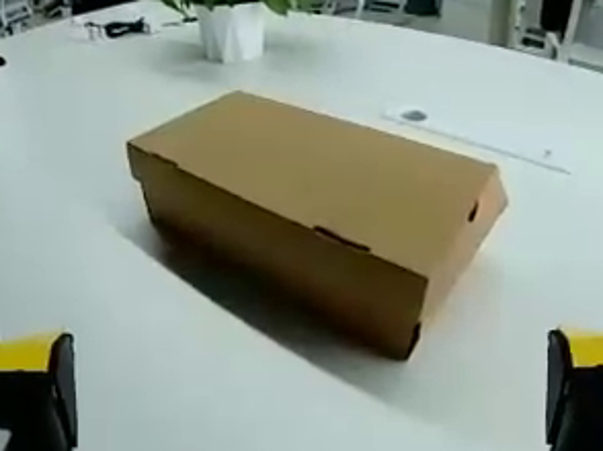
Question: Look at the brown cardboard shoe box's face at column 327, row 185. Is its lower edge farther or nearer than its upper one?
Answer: Nearer

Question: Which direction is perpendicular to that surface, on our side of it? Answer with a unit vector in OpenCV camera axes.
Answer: (-0.03, -0.77, -0.64)

